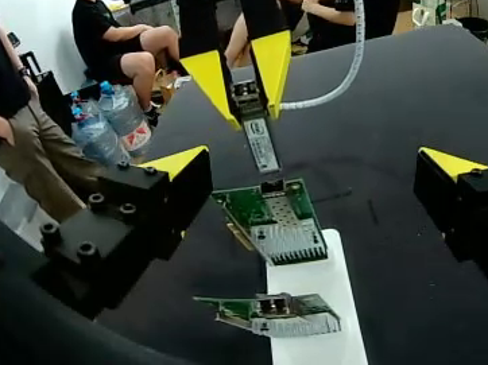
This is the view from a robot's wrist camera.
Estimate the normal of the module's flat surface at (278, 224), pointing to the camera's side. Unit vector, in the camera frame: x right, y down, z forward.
[-0.03, 0.78, -0.63]
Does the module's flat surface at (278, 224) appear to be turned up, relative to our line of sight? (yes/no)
no
